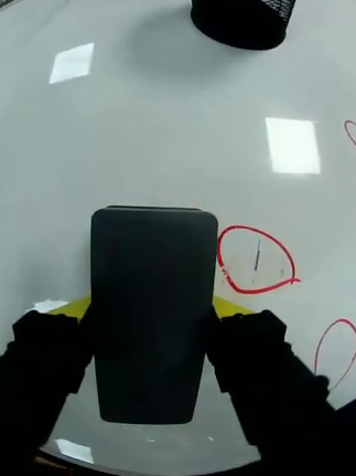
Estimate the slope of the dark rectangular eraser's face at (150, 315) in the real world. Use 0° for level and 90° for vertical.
9°
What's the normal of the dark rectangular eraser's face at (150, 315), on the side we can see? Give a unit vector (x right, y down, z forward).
(0.12, 0.07, -0.99)
